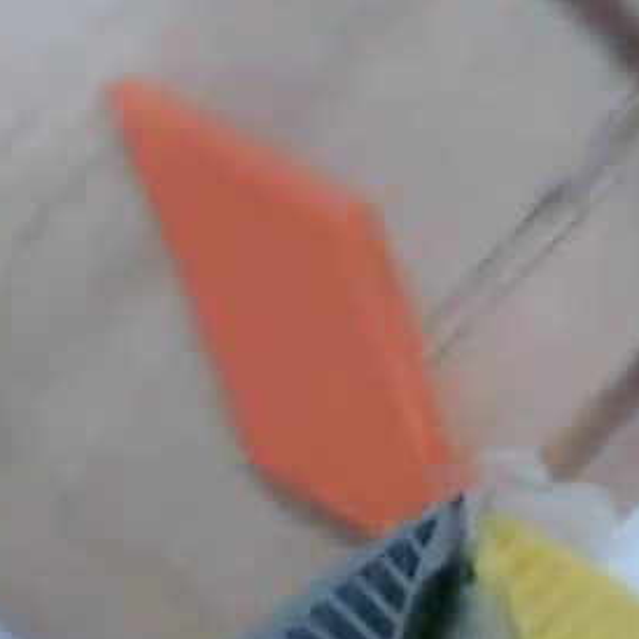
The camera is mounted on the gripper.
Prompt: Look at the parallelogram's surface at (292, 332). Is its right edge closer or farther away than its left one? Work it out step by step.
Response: Normal (right, down, forward): x=-0.55, y=0.26, z=-0.79
Result: Closer

